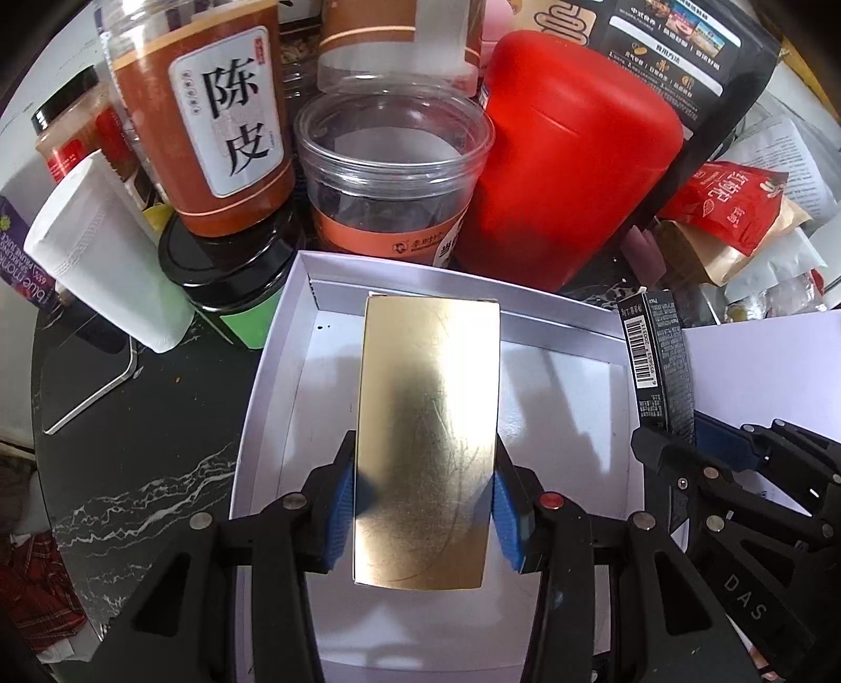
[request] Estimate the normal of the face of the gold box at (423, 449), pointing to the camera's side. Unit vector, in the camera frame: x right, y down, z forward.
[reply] (0.02, -0.16, -0.99)
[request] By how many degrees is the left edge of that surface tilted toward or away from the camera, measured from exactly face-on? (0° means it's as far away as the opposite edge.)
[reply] 2° toward
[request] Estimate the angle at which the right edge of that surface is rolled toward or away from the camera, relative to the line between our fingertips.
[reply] 0°
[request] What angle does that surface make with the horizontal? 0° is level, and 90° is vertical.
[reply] 14°
